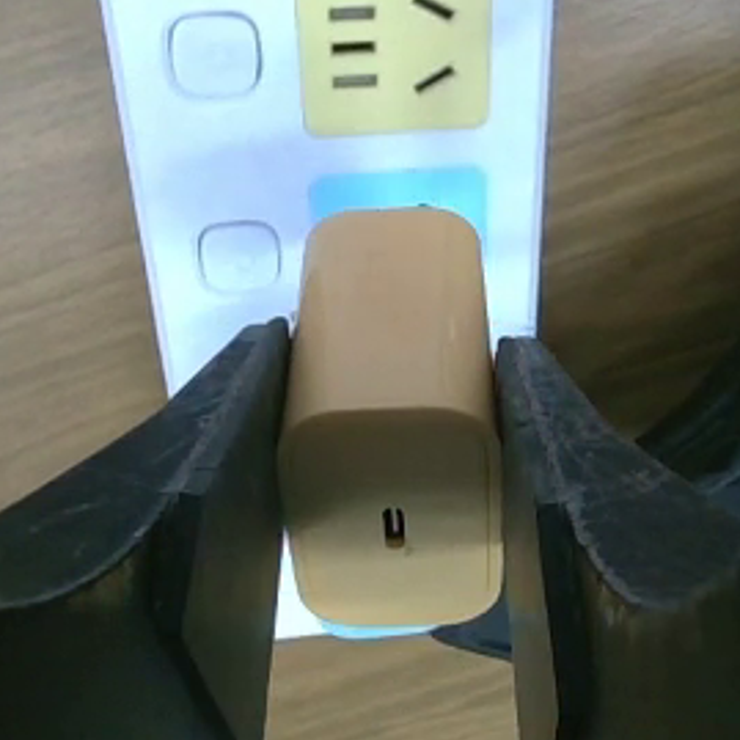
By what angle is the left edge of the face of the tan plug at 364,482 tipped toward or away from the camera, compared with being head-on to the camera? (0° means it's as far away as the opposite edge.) 0 degrees
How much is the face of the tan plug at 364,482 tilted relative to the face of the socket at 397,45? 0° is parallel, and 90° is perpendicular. 6 degrees
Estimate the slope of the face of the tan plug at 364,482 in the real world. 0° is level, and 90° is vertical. 5 degrees
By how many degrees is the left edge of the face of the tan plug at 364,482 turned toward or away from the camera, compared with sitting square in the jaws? toward by 3 degrees
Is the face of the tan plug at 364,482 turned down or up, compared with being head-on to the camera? down
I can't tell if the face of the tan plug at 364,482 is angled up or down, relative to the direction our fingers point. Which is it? up
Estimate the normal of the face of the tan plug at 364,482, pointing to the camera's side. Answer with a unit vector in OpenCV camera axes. [0.00, 0.59, -0.81]
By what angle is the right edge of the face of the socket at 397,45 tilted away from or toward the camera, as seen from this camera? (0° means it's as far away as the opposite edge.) away by 7 degrees
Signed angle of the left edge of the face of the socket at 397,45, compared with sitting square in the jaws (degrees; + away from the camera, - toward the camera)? -8
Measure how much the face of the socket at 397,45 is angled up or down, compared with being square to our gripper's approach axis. up by 19 degrees
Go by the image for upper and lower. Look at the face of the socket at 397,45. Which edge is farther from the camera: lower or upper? lower
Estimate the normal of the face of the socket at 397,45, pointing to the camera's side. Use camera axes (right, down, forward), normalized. [0.09, 0.63, -0.77]
